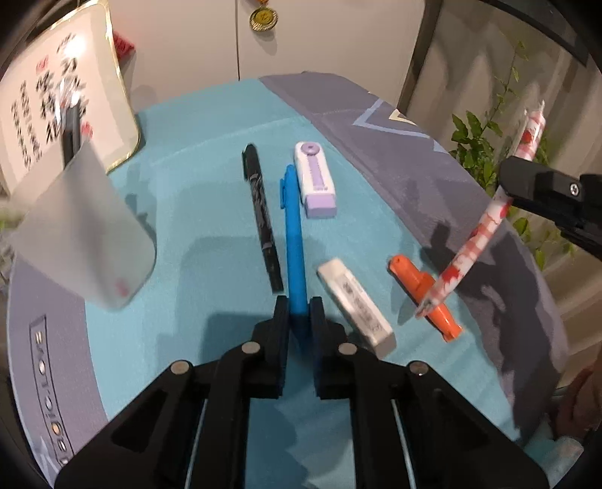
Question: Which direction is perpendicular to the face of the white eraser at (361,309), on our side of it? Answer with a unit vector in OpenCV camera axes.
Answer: [0.04, -0.53, -0.85]

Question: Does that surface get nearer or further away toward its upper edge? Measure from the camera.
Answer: Further away.

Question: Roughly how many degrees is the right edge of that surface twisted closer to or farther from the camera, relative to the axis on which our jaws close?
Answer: Farther from the camera by 2 degrees.

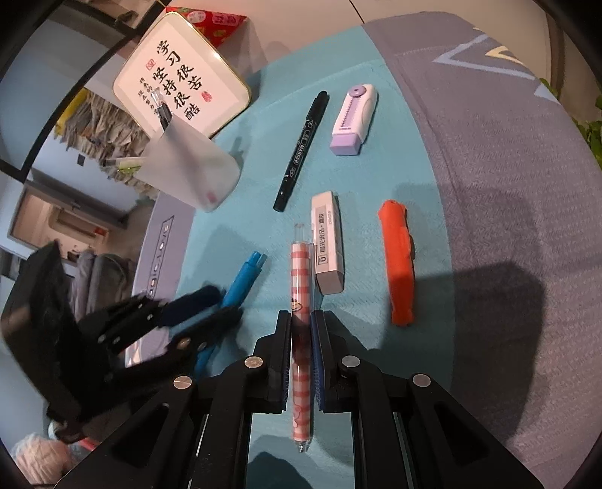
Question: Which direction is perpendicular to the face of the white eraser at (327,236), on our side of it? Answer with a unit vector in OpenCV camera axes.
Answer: [-0.52, -0.36, -0.78]

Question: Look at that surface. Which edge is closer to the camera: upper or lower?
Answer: The lower edge.

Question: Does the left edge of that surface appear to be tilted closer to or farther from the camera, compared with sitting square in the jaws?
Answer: Farther from the camera.

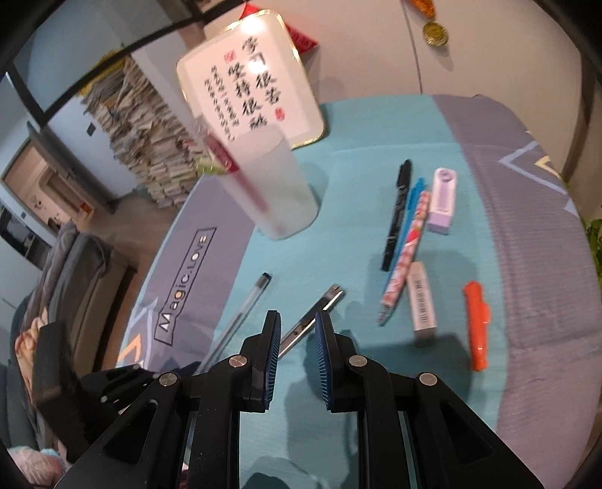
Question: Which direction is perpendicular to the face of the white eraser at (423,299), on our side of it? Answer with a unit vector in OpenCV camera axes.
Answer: [-0.38, -0.55, -0.74]

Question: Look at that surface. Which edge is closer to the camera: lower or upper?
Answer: The lower edge.

